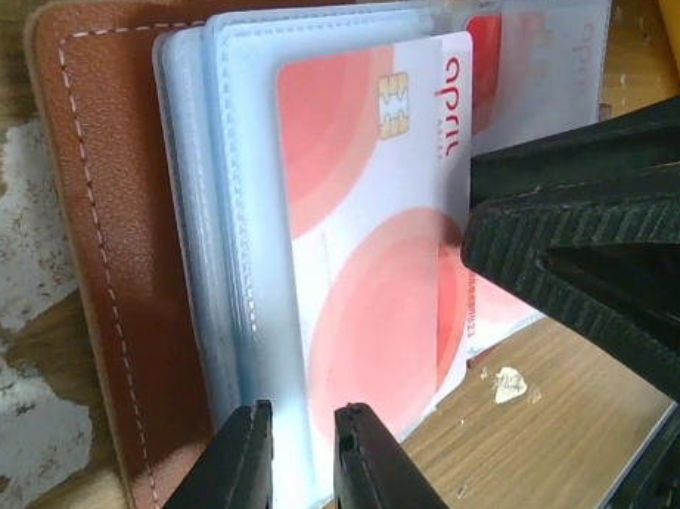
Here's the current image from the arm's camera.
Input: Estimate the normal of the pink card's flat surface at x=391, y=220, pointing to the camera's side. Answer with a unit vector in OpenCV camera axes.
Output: (0.72, 0.24, -0.65)
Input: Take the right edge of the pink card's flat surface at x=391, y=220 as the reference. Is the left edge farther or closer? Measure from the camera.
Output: Closer
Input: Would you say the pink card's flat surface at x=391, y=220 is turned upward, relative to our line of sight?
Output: No
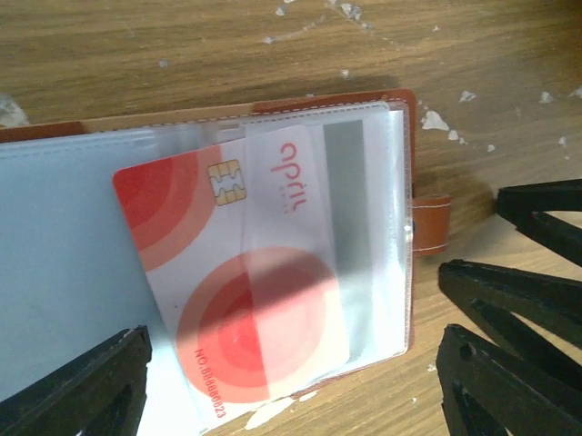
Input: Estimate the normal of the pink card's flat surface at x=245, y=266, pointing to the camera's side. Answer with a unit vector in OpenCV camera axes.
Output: (0.37, 0.22, -0.90)
